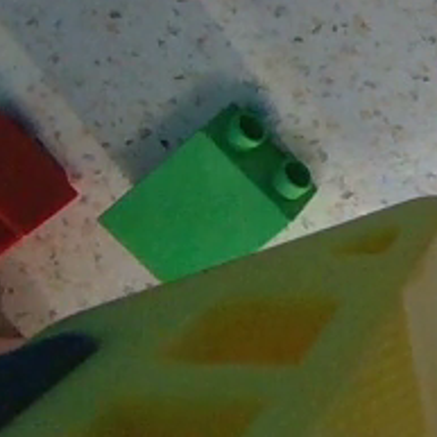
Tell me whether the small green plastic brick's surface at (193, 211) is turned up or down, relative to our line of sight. down
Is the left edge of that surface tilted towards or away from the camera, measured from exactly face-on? away
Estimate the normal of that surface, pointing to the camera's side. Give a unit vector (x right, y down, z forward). x=-0.44, y=0.48, z=-0.76
